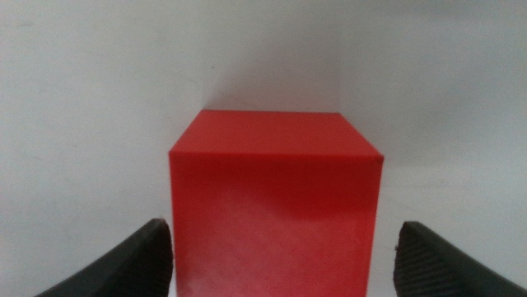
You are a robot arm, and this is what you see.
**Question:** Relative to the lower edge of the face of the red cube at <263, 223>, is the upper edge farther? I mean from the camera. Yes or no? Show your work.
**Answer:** Normal (right, down, forward): x=0.05, y=0.23, z=-0.97
Result: no

